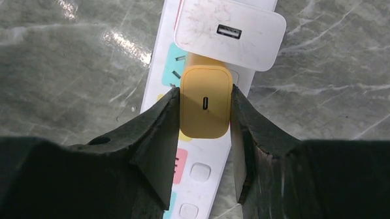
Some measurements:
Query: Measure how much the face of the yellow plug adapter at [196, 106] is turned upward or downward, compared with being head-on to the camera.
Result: 21 deg downward
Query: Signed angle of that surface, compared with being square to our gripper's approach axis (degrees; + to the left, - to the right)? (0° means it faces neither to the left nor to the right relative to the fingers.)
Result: -2
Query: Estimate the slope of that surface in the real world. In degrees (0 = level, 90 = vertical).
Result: 4 deg
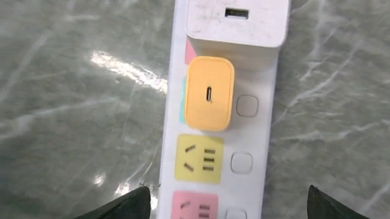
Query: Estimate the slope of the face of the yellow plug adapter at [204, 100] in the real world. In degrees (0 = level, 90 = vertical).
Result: 2 deg
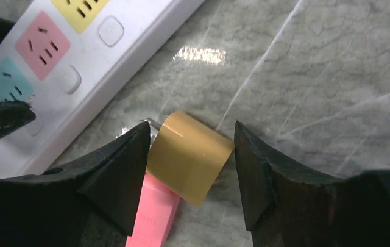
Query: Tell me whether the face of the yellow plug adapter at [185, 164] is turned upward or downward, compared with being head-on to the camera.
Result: downward
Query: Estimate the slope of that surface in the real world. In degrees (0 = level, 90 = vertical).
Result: 4 deg
